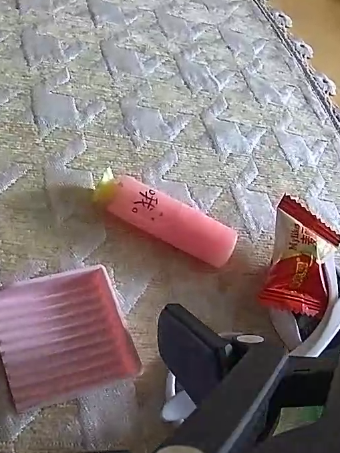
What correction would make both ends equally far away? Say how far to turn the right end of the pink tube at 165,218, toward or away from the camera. Turn it toward the camera by 8 degrees.
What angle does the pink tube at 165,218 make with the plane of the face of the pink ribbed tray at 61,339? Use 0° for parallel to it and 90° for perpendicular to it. 6 degrees.
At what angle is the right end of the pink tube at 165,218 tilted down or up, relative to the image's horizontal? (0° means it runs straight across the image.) Down by 28 degrees.
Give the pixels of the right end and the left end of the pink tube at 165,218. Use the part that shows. 231,253 and 98,183
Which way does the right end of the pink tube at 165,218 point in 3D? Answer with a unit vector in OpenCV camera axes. [0.88, 0.45, 0.15]
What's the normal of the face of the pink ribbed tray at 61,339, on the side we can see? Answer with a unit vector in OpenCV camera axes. [0.28, -0.48, -0.83]
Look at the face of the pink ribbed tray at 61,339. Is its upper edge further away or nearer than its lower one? Further away.
